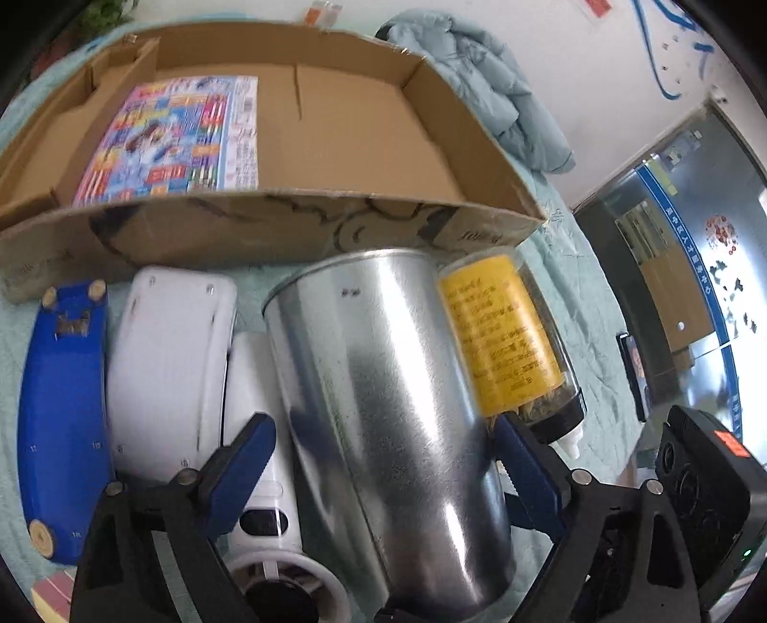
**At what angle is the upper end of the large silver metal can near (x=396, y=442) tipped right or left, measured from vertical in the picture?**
Left by 20°

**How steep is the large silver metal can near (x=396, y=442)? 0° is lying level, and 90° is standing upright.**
0°

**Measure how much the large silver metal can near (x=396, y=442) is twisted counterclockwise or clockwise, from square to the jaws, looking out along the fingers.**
Counterclockwise by 22°

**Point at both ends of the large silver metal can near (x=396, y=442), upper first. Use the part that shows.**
(x=335, y=257) and (x=463, y=619)

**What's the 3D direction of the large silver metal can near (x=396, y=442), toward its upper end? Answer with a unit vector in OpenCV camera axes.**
x=-0.32, y=-0.90, z=0.30

